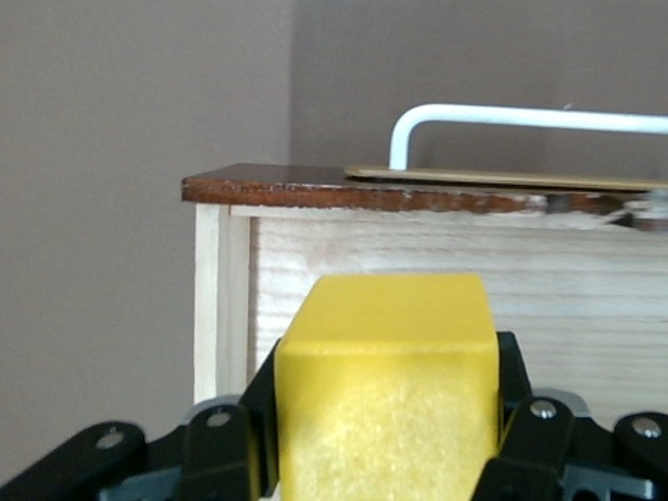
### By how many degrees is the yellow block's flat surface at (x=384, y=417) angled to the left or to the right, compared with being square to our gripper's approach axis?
0 deg

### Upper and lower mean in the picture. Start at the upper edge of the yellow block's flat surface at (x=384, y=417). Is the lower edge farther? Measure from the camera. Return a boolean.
True

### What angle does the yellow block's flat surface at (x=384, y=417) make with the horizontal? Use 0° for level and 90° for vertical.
8 deg

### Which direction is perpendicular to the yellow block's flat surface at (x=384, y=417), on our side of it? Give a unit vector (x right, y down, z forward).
[-0.16, 0.22, -0.96]

